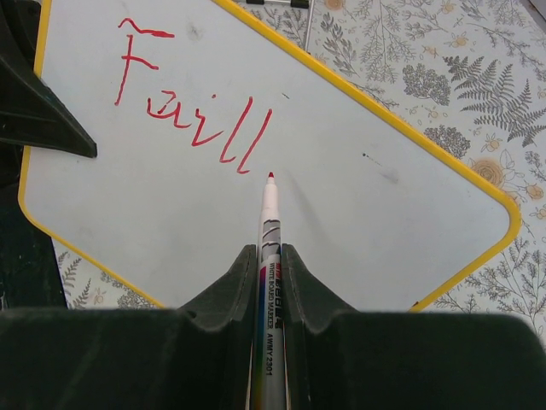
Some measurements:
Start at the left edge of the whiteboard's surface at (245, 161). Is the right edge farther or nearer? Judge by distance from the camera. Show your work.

Normal (right, down, forward): x=-0.24, y=0.41, z=-0.88
Result: nearer

